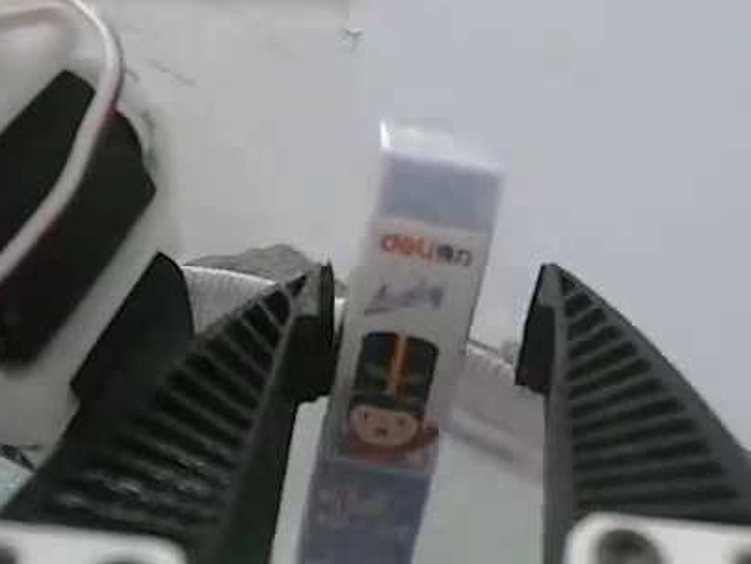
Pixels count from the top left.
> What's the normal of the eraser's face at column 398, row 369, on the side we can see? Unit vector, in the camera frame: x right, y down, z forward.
[0.02, 0.36, -0.93]
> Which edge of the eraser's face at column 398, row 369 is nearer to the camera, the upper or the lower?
The upper edge
